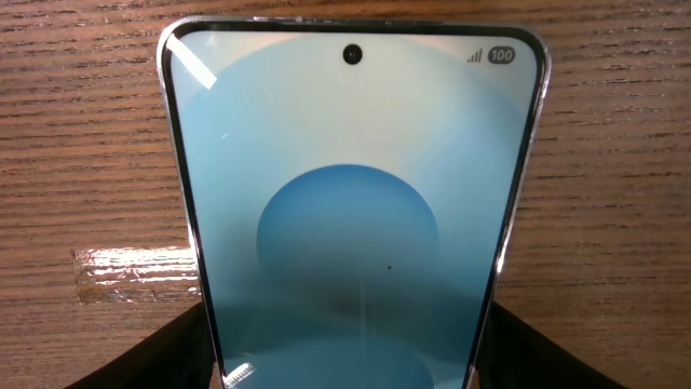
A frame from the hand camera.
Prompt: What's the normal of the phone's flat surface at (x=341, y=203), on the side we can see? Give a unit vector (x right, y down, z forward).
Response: [0.00, 0.39, -0.92]

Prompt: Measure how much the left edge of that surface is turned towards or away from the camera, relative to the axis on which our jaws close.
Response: 1° towards the camera

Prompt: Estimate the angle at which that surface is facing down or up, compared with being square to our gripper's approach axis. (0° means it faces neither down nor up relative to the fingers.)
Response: 3° up

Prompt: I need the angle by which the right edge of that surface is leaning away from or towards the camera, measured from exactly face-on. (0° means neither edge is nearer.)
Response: 0°

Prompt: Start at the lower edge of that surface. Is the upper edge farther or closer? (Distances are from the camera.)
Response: closer

